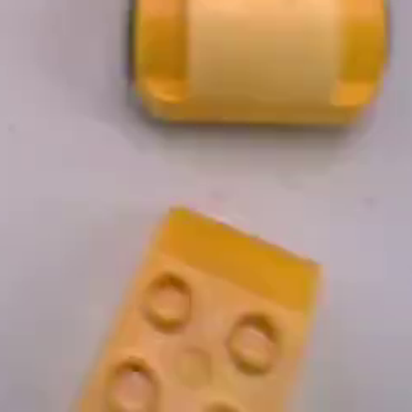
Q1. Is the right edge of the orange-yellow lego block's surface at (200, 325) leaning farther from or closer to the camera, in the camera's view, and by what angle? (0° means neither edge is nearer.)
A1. 2° farther

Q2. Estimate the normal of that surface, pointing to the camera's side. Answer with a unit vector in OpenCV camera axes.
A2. x=0.04, y=-0.25, z=-0.97

